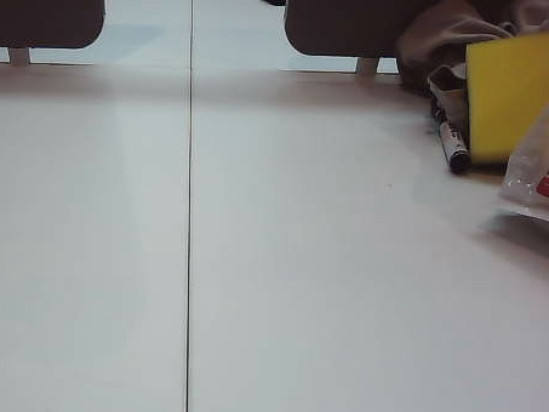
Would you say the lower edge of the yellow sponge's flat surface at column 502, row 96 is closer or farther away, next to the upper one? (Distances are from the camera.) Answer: Closer.
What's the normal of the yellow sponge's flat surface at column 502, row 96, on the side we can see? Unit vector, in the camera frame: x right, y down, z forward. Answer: (-0.25, -0.31, -0.92)
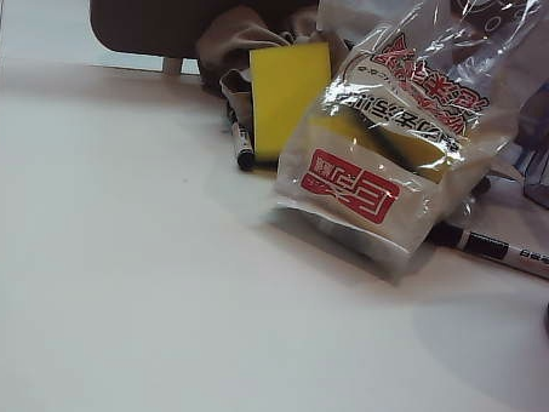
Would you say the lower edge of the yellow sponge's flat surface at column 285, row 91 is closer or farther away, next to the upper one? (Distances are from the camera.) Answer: Closer.
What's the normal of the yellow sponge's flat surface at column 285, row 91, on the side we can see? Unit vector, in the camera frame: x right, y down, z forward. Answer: (0.02, -0.30, -0.95)
